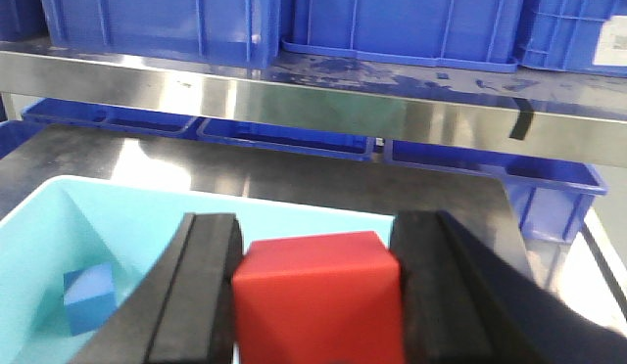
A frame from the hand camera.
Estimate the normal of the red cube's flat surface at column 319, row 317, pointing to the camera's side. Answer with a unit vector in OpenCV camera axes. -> [0.07, 0.31, -0.95]
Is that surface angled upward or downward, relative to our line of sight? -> down
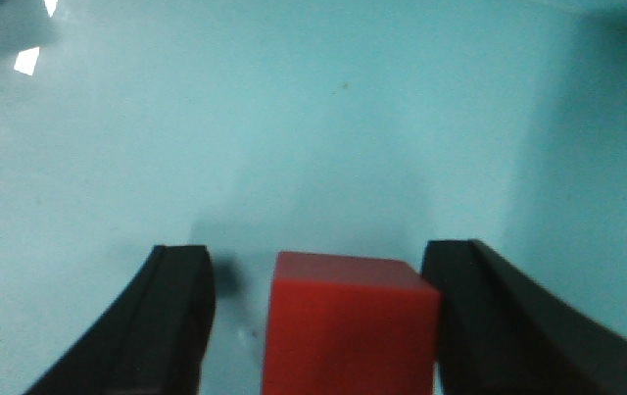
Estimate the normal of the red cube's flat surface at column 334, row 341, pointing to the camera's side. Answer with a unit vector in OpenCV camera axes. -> [0.04, 0.04, -1.00]
